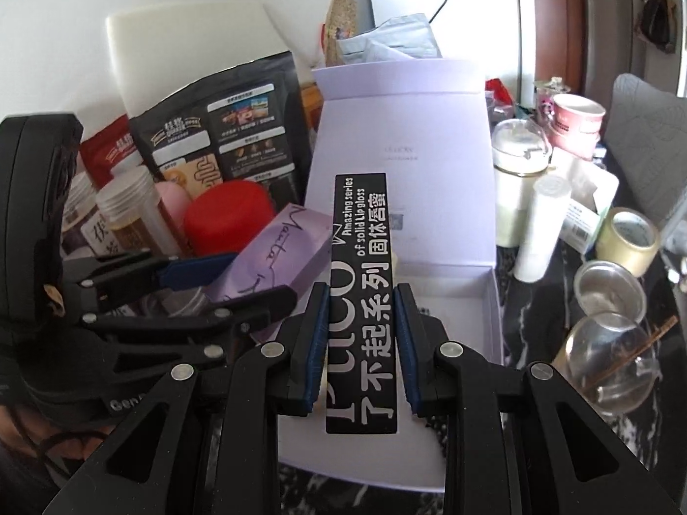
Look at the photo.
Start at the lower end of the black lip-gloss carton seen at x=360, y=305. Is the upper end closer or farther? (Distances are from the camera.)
farther
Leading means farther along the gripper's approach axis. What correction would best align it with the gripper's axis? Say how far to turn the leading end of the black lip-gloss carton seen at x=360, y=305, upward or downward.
turn it 38° down
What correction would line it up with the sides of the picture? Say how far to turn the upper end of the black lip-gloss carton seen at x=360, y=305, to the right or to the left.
turn it 1° right
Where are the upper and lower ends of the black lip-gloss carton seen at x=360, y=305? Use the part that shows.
x=359, y=173 and x=362, y=435
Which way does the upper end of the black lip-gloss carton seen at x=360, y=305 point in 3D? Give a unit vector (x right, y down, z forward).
(0.02, -0.88, 0.47)
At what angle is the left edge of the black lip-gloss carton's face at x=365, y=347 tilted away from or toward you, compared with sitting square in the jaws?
4° away
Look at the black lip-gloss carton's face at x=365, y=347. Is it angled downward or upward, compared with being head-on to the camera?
up
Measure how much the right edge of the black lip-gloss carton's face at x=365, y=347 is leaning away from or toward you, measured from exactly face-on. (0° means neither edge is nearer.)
3° toward
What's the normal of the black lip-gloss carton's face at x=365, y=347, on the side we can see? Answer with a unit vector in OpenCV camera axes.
(-0.11, -0.48, -0.87)
